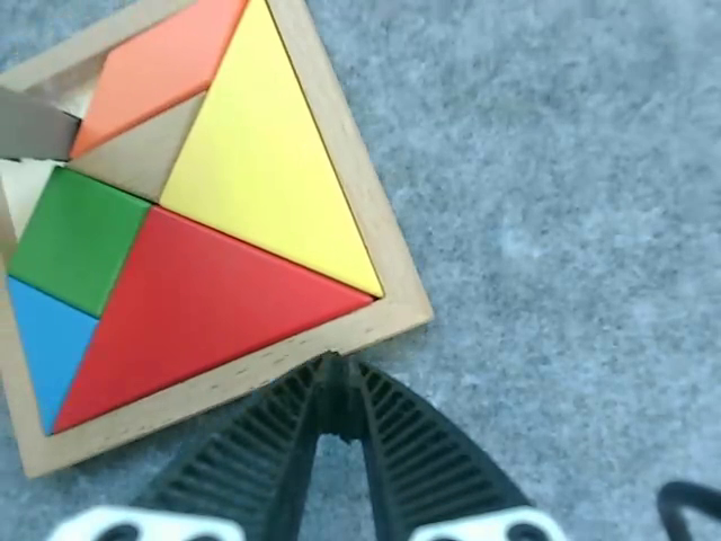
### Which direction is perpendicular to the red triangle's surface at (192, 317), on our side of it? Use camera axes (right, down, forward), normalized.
[-0.16, -0.09, -0.98]

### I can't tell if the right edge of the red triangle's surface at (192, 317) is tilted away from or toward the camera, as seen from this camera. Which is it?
toward the camera

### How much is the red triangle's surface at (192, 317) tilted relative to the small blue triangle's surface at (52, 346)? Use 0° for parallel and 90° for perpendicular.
2°

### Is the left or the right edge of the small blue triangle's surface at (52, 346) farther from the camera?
the left edge

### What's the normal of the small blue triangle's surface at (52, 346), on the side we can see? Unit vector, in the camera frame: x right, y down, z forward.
[-0.19, -0.10, -0.98]

